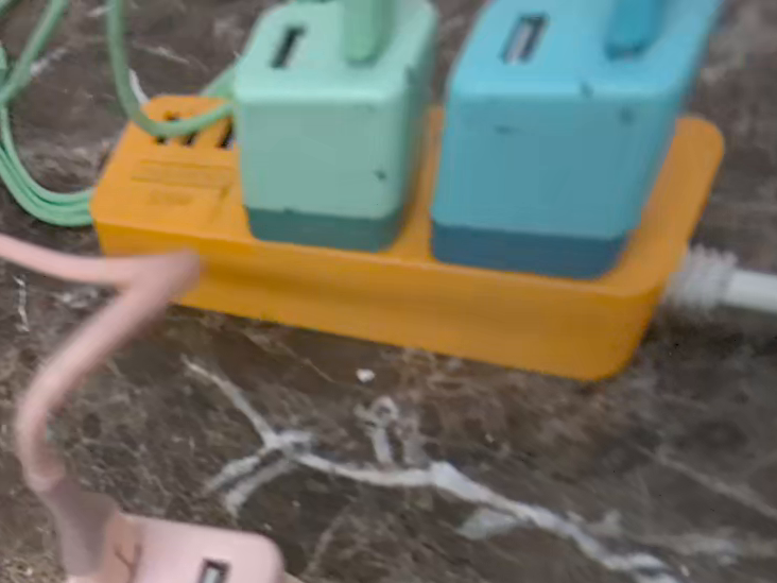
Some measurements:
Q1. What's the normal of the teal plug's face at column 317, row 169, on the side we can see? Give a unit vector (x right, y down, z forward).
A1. [-0.27, 0.74, -0.62]

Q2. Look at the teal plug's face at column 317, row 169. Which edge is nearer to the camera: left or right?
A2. right

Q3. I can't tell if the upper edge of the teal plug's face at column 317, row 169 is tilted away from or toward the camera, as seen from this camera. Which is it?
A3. toward

